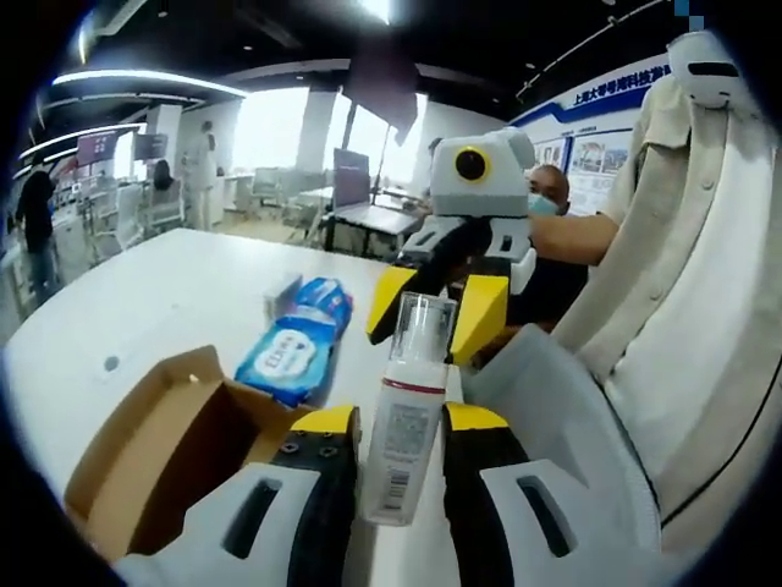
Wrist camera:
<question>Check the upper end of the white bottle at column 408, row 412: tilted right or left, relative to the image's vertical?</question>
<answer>right</answer>
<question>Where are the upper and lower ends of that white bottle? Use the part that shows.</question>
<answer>column 429, row 295 and column 384, row 524</answer>
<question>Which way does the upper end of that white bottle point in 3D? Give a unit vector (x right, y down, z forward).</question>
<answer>(0.18, -0.97, 0.17)</answer>
